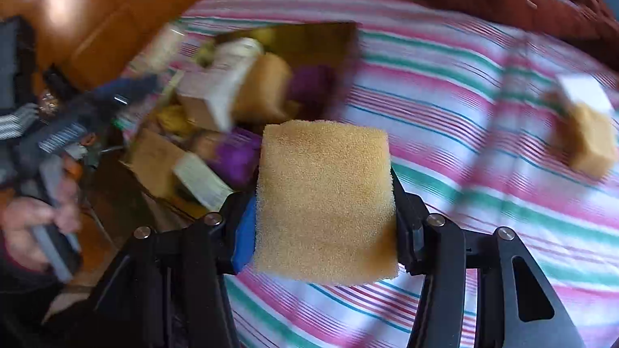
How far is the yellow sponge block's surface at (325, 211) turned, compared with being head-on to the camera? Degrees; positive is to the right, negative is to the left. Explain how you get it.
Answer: Normal (right, down, forward): (-0.11, -0.17, -0.98)
Result: -3
